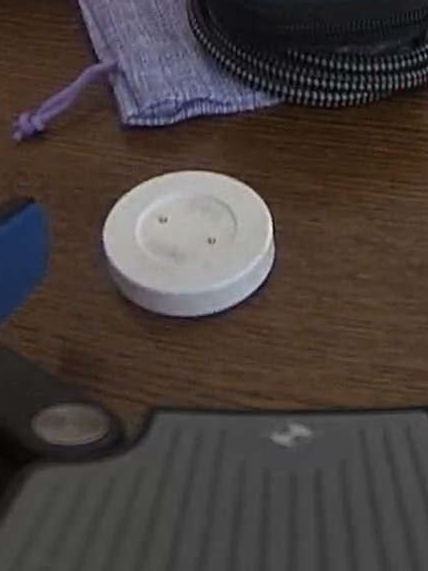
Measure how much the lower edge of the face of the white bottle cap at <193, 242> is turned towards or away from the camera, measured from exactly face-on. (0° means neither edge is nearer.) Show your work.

Normal (right, down, forward): x=-0.09, y=-0.59, z=-0.80
Result: Towards by 40°.

